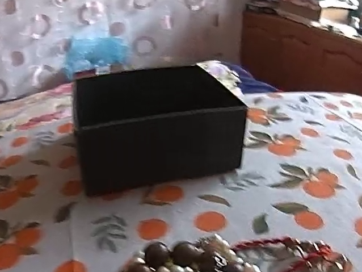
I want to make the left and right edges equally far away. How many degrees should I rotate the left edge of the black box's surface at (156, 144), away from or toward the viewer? turn it away from the viewer by 15°
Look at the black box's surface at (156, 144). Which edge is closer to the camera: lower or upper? upper
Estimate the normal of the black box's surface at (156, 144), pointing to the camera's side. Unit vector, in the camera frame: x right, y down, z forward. x=0.29, y=0.44, z=-0.85
